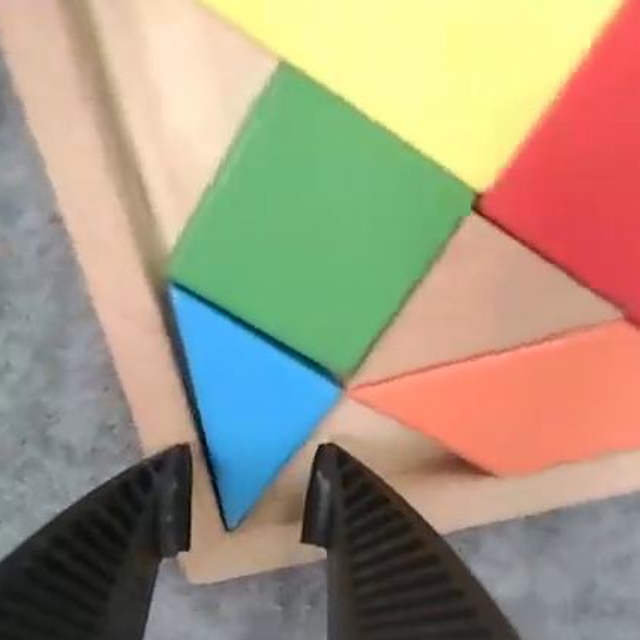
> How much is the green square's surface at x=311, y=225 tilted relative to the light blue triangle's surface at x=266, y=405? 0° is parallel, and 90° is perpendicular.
3°
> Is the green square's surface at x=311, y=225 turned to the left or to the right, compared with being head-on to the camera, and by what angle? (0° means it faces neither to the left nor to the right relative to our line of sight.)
to the right by 7°
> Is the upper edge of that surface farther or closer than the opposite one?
closer
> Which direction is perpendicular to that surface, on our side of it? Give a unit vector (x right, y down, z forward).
x=0.14, y=0.35, z=-0.93
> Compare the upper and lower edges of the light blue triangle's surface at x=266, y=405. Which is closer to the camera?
the upper edge
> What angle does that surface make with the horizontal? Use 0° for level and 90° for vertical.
6°
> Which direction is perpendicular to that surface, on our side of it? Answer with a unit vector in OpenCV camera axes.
x=0.11, y=0.38, z=-0.92
